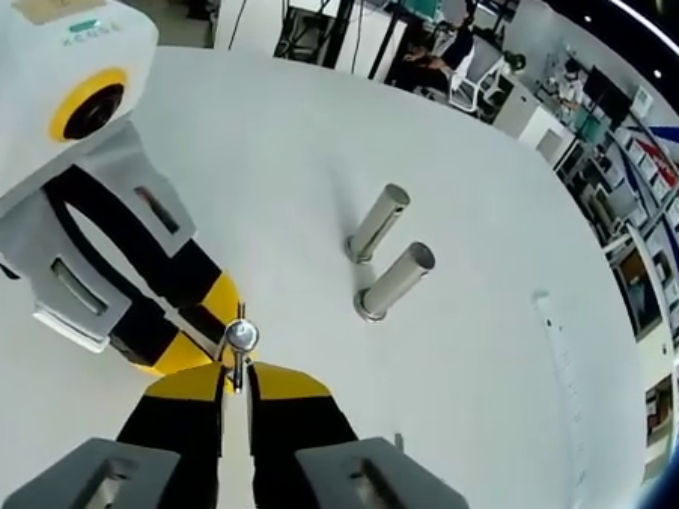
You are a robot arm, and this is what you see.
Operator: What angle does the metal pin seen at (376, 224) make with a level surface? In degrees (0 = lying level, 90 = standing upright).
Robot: 89°
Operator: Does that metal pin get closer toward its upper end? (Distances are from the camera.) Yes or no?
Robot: yes
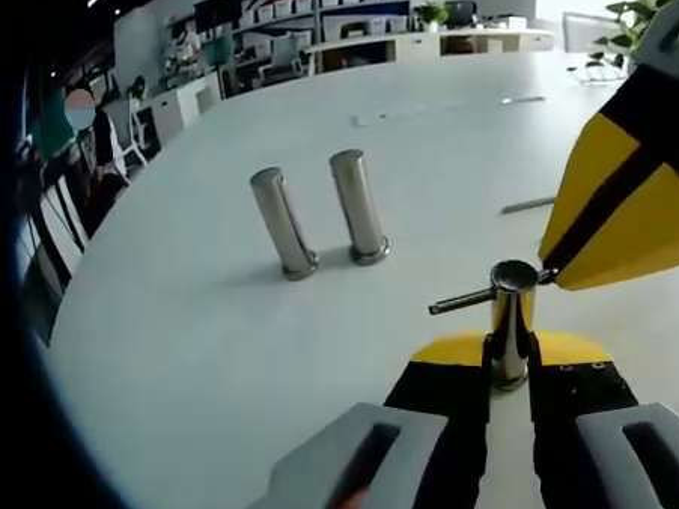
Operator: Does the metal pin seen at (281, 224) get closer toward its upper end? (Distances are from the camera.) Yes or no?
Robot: yes
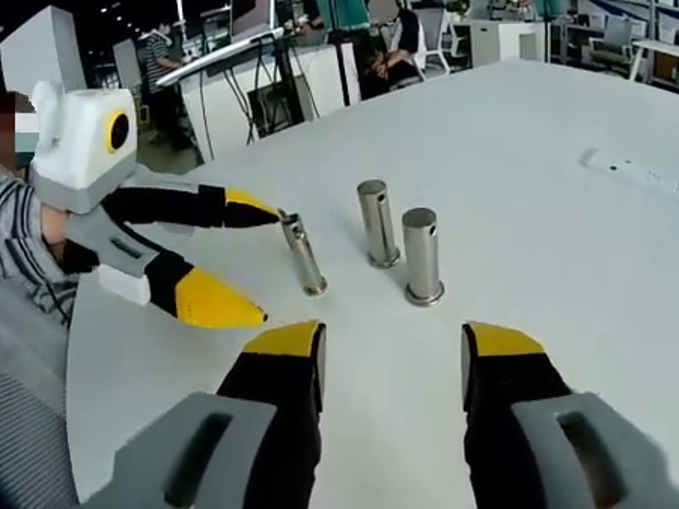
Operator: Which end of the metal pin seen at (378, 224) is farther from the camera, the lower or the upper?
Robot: lower
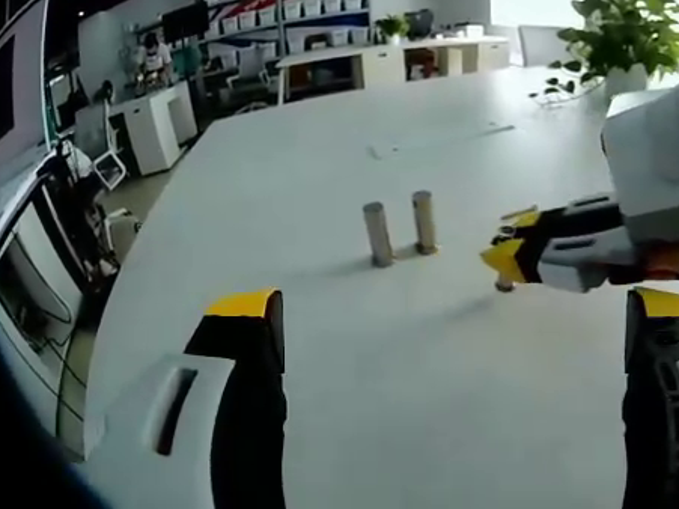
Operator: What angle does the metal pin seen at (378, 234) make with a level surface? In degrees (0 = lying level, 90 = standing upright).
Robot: 88°
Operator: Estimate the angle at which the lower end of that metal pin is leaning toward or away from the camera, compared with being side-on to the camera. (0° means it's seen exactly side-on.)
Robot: 35° away
